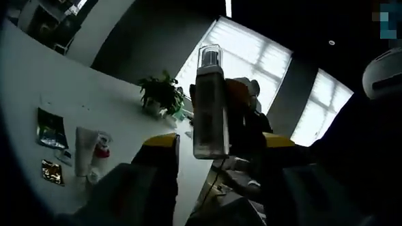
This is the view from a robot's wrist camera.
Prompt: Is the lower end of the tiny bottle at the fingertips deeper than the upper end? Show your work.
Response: Ends: lower (x=210, y=159); upper (x=211, y=45)
Axis, upper to lower (right, down, forward): x=-0.04, y=0.96, z=-0.27
Result: No.

